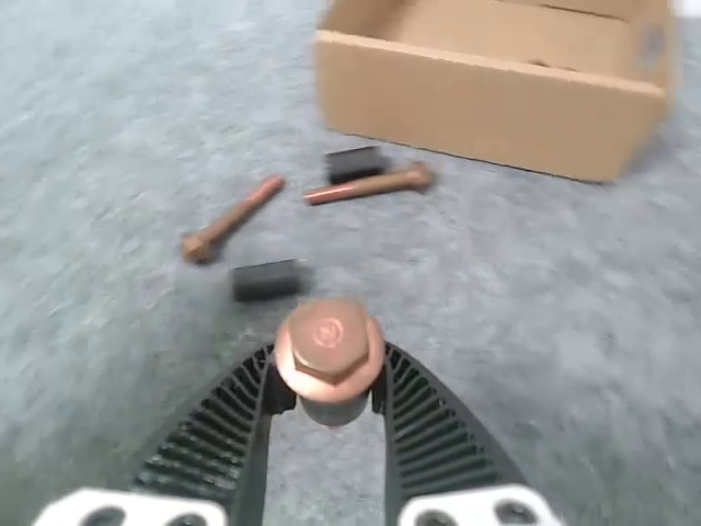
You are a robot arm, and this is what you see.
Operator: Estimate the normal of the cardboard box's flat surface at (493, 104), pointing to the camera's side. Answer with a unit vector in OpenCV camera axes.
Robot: [-0.35, 0.81, -0.47]
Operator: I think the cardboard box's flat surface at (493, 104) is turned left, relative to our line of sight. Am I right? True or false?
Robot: true
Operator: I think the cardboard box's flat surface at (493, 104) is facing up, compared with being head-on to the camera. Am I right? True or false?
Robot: false
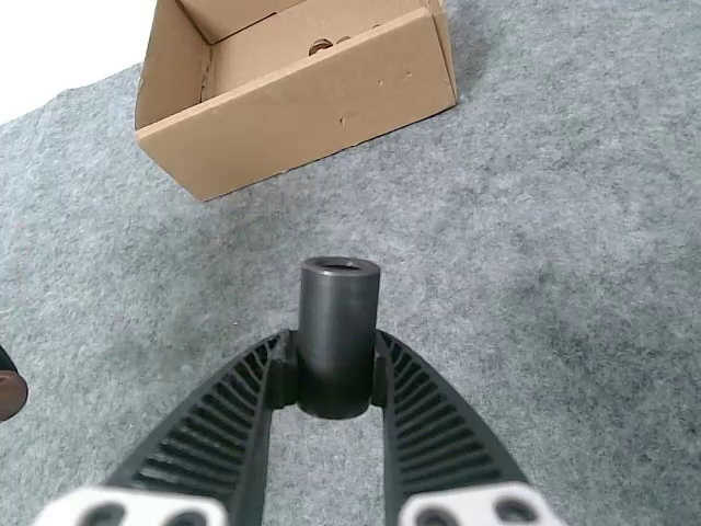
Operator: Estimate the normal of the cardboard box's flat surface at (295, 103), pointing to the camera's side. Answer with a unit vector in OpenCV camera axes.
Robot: [0.11, 0.85, -0.51]
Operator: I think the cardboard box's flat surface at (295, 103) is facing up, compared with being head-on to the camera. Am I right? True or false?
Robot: false
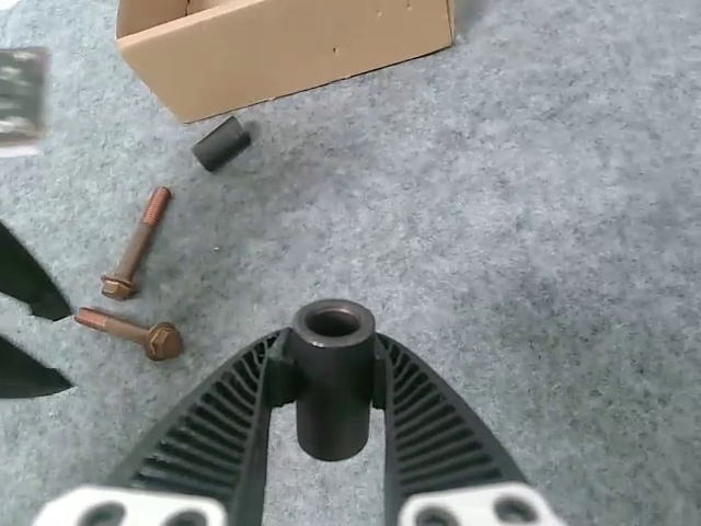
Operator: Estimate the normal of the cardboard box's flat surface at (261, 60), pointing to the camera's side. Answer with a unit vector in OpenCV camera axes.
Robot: [0.08, 0.91, -0.41]
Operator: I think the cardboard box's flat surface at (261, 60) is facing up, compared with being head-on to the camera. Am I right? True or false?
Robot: false
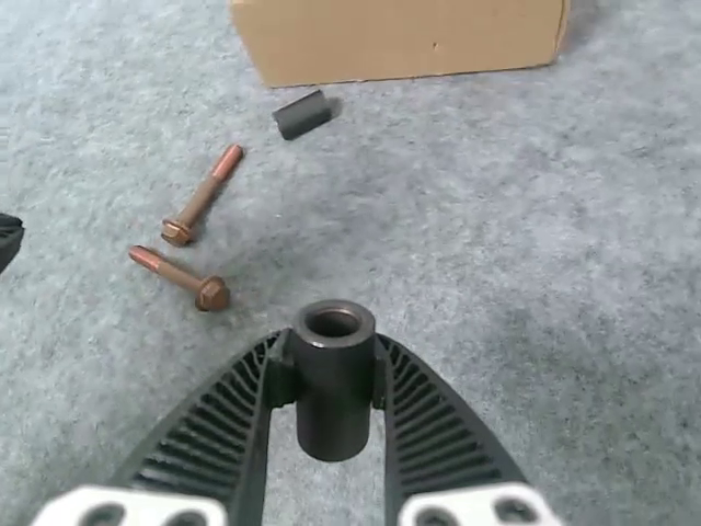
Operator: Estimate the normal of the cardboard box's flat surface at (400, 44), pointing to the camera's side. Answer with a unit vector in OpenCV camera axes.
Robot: [-0.13, 0.91, -0.39]
